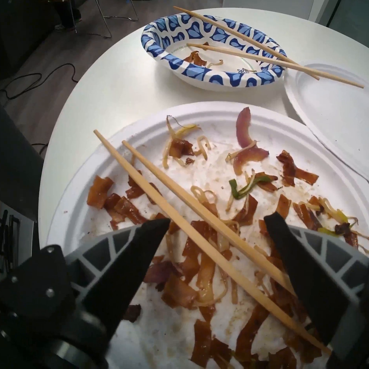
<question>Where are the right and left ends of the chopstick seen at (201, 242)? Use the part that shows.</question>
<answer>(331, 352) and (94, 130)</answer>
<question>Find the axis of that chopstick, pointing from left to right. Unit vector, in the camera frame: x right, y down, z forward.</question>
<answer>x=0.69, y=0.66, z=-0.30</answer>
